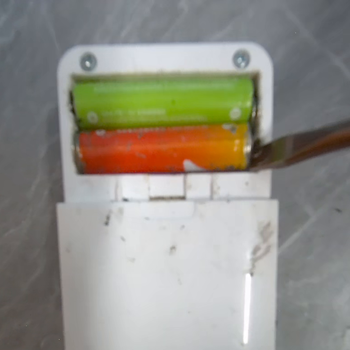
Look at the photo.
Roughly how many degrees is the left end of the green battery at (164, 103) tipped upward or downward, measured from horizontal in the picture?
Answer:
Downward by 4°.
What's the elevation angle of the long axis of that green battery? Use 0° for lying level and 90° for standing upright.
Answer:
10°.
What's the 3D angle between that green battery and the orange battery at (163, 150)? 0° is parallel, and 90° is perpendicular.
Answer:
3°.
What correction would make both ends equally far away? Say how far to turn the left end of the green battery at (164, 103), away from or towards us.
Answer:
0°.
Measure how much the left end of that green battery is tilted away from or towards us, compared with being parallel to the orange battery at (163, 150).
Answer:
Towards us by 2°.
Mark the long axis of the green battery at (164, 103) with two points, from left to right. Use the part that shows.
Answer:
(73, 109) and (255, 97)
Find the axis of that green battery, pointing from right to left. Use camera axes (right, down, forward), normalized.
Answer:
x=-1.00, y=0.06, z=-0.02
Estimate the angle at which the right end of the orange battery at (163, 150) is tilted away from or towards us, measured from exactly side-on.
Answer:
Towards us by 3°.
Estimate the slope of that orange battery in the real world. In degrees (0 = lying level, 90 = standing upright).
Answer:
9°.
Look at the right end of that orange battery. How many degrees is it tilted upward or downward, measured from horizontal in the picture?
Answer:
Upward by 1°.
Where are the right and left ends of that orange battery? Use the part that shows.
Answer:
(251, 149) and (74, 152)
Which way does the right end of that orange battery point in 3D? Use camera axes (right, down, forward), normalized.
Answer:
x=1.00, y=-0.02, z=-0.01
